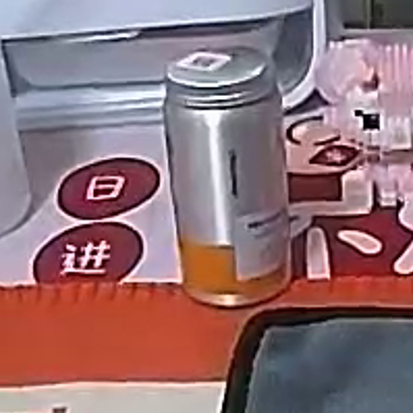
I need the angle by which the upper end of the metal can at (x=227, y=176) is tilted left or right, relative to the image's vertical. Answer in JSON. {"direction": "left", "degrees": 5}
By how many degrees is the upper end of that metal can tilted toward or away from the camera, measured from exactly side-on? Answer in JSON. {"direction": "toward", "degrees": 24}
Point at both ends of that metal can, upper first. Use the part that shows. (x=217, y=49) and (x=238, y=304)
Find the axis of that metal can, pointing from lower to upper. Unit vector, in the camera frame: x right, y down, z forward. [-0.09, -0.90, -0.42]
